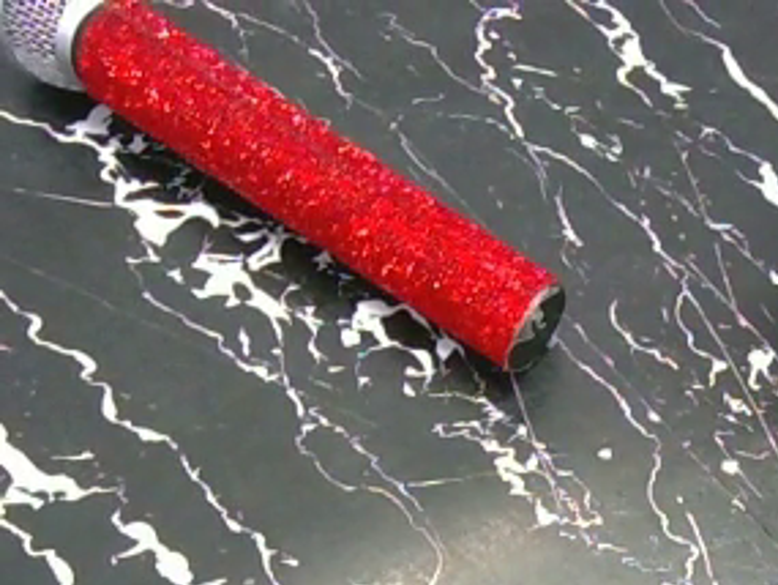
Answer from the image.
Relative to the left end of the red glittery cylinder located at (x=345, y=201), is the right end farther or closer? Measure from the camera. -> Closer.
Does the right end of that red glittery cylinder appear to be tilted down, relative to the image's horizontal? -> Yes.
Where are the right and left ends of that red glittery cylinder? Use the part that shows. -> (x=549, y=337) and (x=83, y=24)
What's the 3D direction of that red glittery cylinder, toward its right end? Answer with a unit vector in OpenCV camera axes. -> [0.75, 0.49, -0.45]
